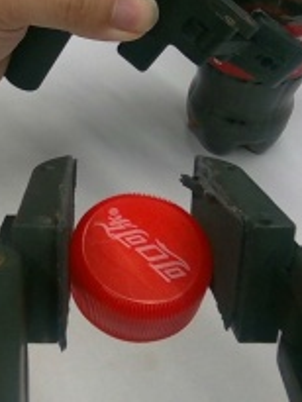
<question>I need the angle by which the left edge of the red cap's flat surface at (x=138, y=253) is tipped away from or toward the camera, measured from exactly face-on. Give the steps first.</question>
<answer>Normal (right, down, forward): [0.19, -0.59, -0.78]
Result: 11° toward</answer>
